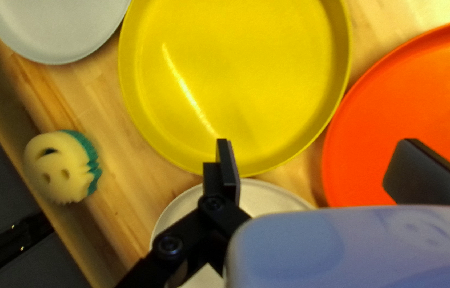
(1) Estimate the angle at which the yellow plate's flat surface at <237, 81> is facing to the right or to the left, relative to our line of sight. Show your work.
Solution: Normal (right, down, forward): x=-0.18, y=0.20, z=-0.96
Result: To the left by 8°
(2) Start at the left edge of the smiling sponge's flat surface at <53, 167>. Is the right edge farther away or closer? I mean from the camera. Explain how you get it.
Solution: Normal (right, down, forward): x=-0.17, y=0.22, z=-0.96
Result: Closer
